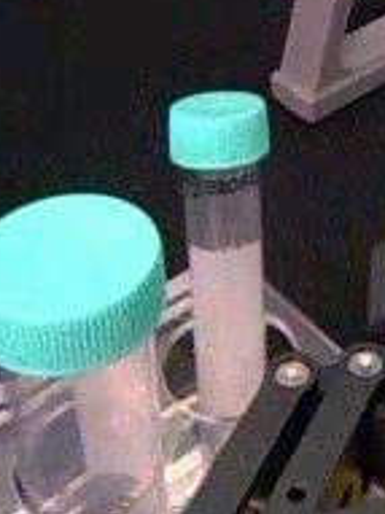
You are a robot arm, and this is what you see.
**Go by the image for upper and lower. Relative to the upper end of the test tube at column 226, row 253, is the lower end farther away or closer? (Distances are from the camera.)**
farther away

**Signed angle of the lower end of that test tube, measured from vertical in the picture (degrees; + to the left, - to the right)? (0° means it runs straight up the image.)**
-4

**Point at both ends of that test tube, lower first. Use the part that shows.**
column 237, row 426 and column 215, row 92

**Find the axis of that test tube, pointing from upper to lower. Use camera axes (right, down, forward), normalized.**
[0.09, 0.90, 0.43]

